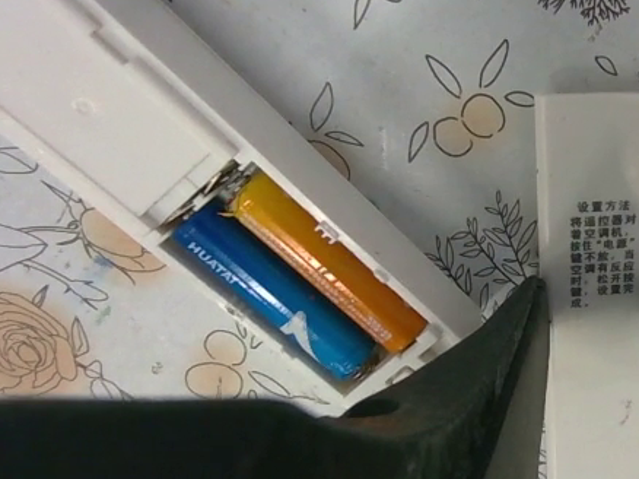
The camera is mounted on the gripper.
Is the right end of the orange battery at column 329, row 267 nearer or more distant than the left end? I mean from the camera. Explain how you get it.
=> Ends: right column 412, row 342; left column 239, row 187
Axis, left to right (right, down, forward): (0.71, 0.70, 0.12)
Result: More distant.
